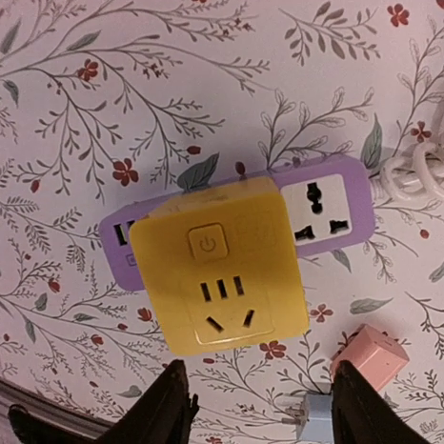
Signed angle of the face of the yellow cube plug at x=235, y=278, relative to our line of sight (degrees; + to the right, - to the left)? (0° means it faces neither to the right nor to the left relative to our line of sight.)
-3
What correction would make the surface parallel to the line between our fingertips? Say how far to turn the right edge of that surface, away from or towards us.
Turn it 2° towards us
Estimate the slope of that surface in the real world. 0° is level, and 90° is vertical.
3°
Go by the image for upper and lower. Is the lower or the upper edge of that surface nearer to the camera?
Upper
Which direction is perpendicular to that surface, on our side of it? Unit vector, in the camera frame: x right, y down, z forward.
(-0.09, 0.22, -0.97)
